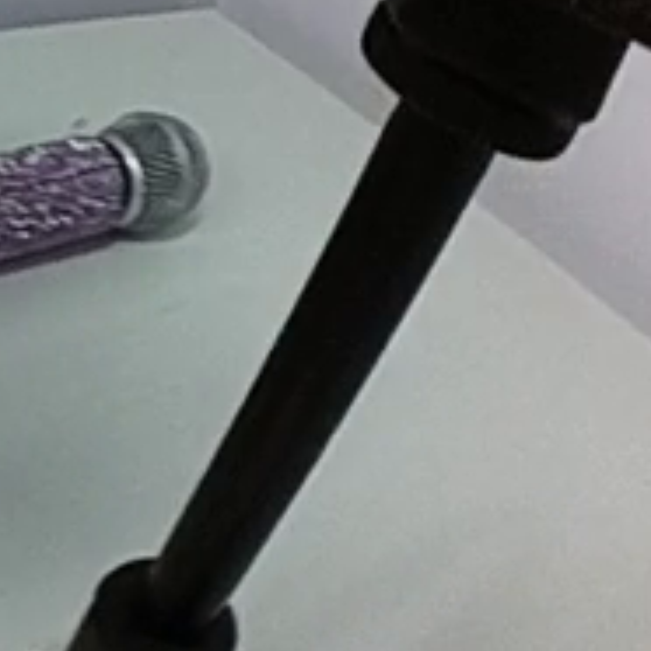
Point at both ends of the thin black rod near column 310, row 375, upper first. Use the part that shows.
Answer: column 446, row 121 and column 163, row 624
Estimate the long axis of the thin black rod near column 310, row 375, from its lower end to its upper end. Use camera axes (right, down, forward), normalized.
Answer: [0.40, -0.74, -0.54]
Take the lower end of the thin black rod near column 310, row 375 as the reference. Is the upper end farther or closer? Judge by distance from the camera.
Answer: Closer.
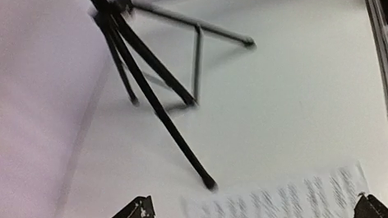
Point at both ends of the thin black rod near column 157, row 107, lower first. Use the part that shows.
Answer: column 214, row 188 and column 108, row 22
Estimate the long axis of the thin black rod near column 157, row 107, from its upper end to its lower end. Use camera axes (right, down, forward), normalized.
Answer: [0.49, 0.80, 0.35]
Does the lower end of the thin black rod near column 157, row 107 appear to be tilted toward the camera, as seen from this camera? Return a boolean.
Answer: False
